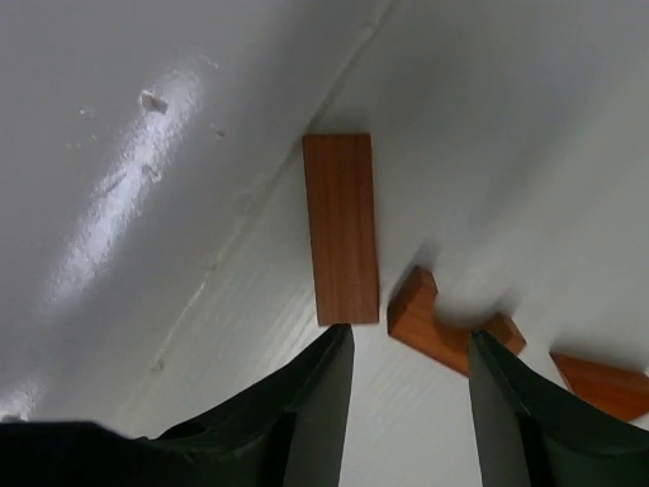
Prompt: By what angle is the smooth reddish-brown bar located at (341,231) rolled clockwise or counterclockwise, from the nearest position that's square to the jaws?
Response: counterclockwise by 1°

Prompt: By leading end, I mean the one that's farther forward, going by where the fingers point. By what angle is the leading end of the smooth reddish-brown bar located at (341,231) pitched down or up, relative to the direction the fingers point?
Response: up by 57°

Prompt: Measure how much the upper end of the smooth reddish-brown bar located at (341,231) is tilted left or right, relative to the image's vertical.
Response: left by 3°

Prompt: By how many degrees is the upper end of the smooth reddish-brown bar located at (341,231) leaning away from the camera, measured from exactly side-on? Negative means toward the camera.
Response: -11

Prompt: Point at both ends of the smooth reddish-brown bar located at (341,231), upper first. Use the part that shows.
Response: (336,134) and (346,325)

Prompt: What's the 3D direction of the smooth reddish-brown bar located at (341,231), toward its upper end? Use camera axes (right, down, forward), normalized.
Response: (-0.06, -0.98, -0.21)

